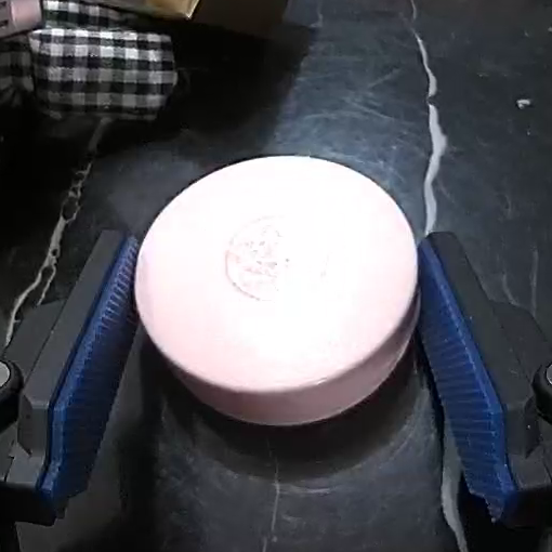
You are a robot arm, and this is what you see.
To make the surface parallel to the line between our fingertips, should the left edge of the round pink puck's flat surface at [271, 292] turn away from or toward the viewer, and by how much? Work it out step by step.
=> Normal (right, down, forward): x=-0.10, y=-0.49, z=-0.86
Line between the fingertips: x=1.00, y=0.00, z=0.00
Result: turn it toward the viewer by 6°
